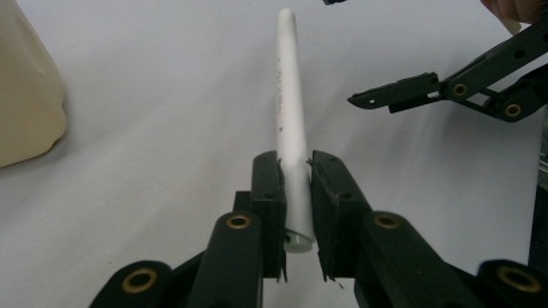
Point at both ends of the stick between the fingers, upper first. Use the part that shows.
(284,8) and (298,252)
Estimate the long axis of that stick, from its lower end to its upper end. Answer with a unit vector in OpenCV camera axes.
x=-0.01, y=-0.83, z=0.56
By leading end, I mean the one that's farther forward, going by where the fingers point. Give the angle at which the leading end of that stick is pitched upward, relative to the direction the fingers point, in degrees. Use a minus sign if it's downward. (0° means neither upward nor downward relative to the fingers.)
40
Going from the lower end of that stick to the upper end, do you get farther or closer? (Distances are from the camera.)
farther
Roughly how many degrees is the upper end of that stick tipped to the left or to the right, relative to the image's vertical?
left by 3 degrees
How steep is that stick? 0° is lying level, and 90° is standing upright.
0 degrees
